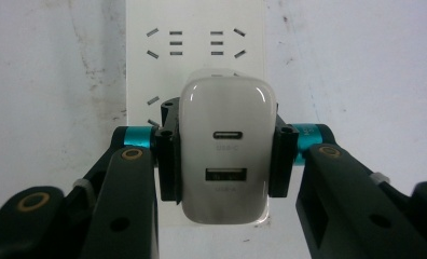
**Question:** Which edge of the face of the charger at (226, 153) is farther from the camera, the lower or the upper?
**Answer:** Lower

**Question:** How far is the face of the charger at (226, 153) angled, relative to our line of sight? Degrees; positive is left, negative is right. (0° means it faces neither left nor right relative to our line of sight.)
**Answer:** -6

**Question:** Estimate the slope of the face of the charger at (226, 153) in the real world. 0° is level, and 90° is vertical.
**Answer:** 14 degrees

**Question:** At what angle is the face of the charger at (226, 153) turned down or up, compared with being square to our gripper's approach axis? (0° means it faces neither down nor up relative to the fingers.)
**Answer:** Up by 6 degrees

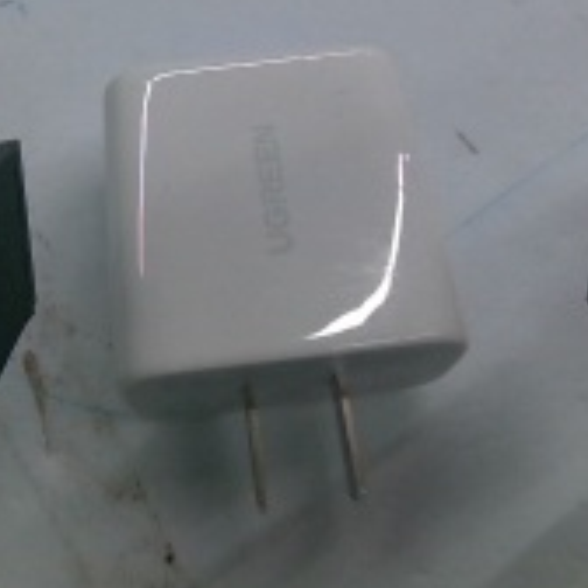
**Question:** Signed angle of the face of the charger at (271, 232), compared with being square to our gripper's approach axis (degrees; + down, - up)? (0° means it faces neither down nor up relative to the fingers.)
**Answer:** -45

